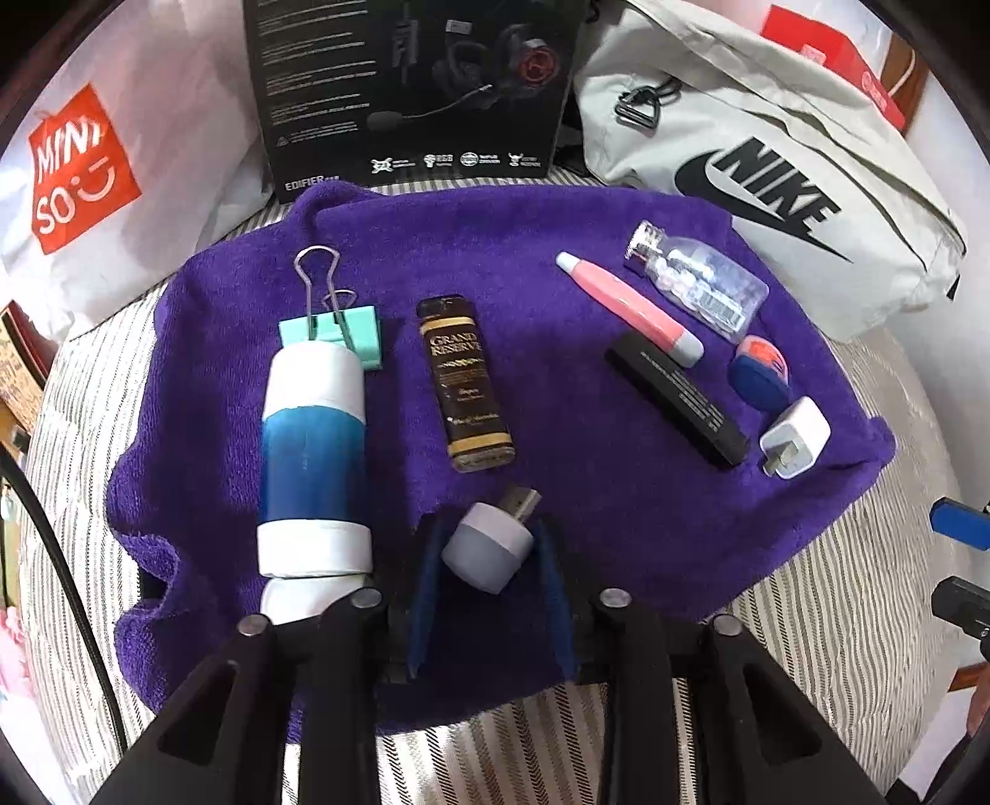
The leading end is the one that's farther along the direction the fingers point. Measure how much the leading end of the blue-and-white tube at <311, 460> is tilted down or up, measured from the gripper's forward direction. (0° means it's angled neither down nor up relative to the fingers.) up by 50°
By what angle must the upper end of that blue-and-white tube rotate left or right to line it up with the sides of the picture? turn it left by 2°
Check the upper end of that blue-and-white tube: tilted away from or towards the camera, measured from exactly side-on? away from the camera
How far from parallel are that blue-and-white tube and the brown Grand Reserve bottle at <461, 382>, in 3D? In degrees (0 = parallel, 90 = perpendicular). 7°
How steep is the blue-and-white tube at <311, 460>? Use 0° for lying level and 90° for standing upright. 0°
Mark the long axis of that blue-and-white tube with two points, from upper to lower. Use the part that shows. <322, 341> and <312, 578>
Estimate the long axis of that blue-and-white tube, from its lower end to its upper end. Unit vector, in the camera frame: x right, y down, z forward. [-0.14, -0.87, 0.47]
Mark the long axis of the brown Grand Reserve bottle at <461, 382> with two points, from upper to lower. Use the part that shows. <438, 295> and <484, 470>
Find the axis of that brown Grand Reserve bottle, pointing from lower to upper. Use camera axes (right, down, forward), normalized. [-0.26, -0.85, 0.45]
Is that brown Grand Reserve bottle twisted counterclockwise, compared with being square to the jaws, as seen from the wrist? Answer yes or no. yes
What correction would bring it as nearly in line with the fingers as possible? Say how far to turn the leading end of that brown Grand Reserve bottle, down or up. turn it down by 51°
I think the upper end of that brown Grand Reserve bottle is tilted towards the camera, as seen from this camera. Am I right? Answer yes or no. no
